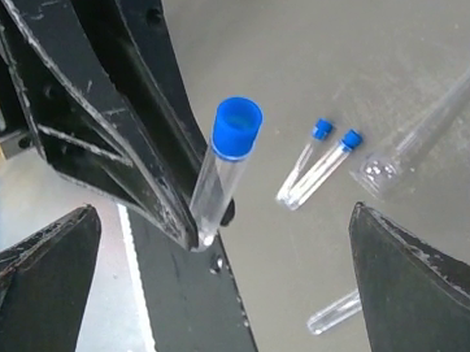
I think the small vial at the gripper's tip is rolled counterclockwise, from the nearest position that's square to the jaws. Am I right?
No.
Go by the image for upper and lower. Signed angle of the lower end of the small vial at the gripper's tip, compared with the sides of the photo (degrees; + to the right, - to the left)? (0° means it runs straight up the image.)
-18
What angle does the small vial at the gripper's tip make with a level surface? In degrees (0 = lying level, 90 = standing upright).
37°.
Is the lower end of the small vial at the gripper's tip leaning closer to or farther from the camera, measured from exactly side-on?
Farther.
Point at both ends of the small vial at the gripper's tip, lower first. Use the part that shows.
<196, 249> and <245, 98>
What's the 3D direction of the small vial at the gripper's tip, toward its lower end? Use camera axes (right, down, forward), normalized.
[-0.19, 0.50, 0.84]
